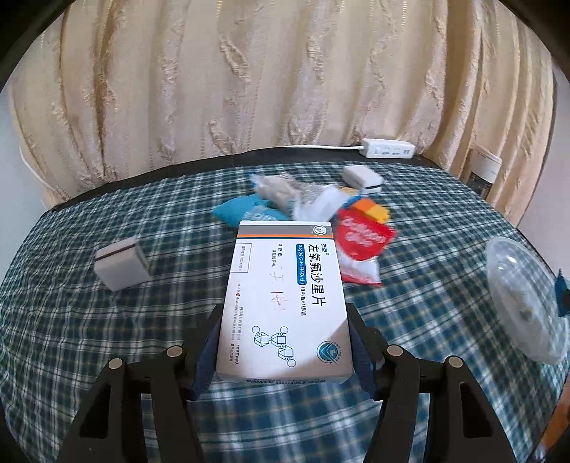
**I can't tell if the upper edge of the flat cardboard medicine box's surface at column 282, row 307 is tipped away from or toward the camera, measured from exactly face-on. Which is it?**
Away from the camera.

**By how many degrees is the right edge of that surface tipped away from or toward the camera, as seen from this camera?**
Away from the camera by 1 deg.

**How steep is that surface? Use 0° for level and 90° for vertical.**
6 deg.

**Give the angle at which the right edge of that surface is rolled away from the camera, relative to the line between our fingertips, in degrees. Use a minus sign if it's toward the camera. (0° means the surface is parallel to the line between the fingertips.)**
1

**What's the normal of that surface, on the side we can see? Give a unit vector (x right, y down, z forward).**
x=0.03, y=-0.70, z=-0.71

